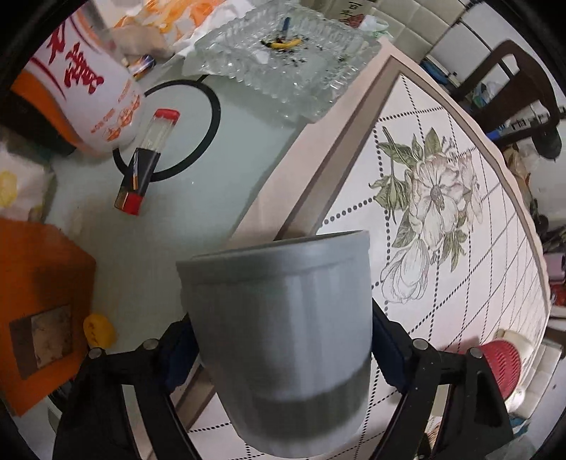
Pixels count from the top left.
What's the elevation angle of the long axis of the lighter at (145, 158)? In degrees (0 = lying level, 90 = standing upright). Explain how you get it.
Ends: upper (171, 108); lower (125, 212)
Axis, lower to upper (right, down, forward): x=0.21, y=-0.96, z=0.20
Up: x=0.13, y=-0.06, z=-0.99
Result: 7°.

